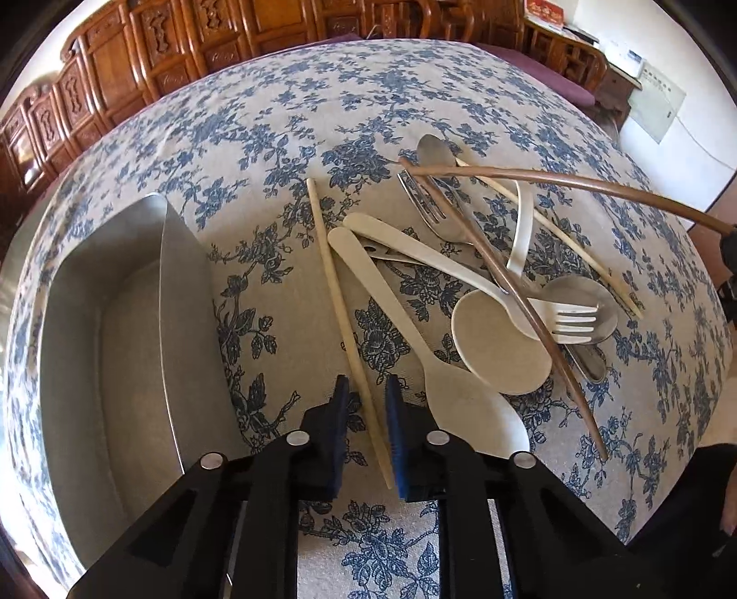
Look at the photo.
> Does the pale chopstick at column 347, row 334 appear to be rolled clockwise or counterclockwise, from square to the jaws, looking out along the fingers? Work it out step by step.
Ends: upper column 307, row 178; lower column 392, row 488
Axis, lower to upper (right, down, forward): [-0.27, -0.87, 0.41]
Fingers: [-0.01, -0.22, 0.98]
Result: Counterclockwise
